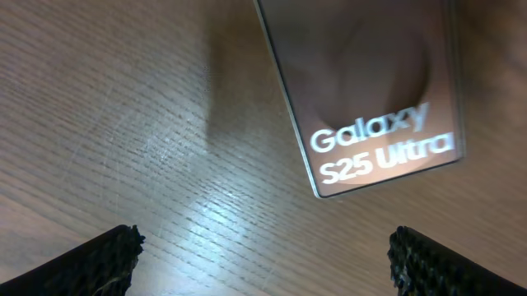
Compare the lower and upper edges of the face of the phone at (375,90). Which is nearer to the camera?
Upper

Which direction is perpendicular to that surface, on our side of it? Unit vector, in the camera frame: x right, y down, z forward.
(-0.04, 0.33, -0.94)

